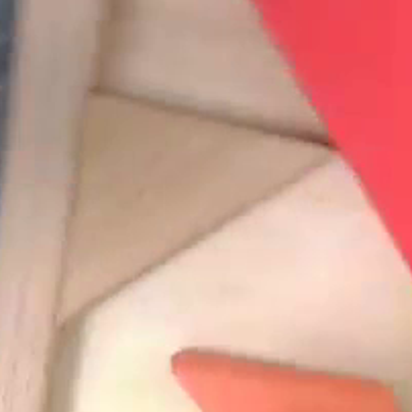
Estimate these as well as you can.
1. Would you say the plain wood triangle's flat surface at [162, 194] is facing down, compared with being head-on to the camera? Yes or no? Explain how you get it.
Normal (right, down, forward): [0.00, 0.21, -0.98]
Result: yes
